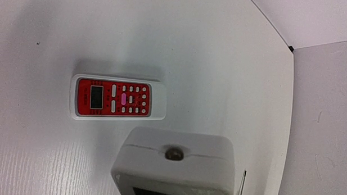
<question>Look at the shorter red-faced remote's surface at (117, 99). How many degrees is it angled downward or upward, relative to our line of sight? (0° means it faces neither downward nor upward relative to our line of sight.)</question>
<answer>upward by 2 degrees</answer>
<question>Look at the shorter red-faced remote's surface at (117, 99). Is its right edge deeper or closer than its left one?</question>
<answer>deeper</answer>
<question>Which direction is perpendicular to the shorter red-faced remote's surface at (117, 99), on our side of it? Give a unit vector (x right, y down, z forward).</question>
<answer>x=0.60, y=-0.04, z=-0.80</answer>
